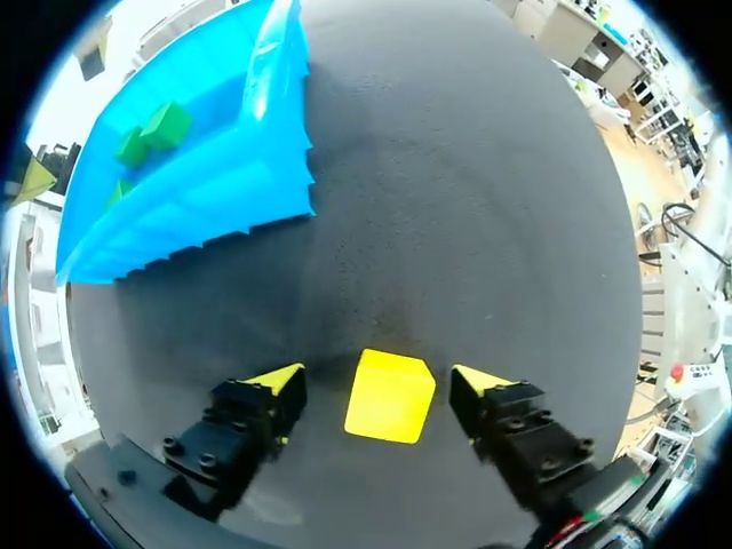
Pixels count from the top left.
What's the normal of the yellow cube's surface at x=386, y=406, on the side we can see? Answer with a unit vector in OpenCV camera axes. x=-0.06, y=-0.10, z=-0.99
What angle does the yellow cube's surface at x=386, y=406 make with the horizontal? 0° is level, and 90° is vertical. 1°
